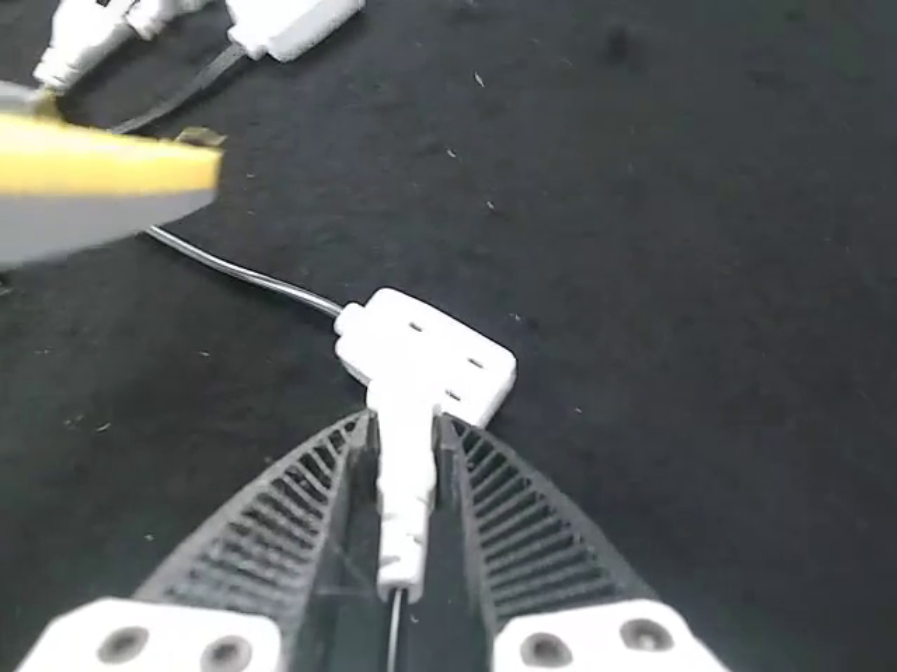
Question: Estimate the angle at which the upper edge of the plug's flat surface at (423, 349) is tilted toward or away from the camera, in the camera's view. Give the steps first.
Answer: Normal (right, down, forward): x=-0.06, y=-0.39, z=-0.92
Result: 22° away

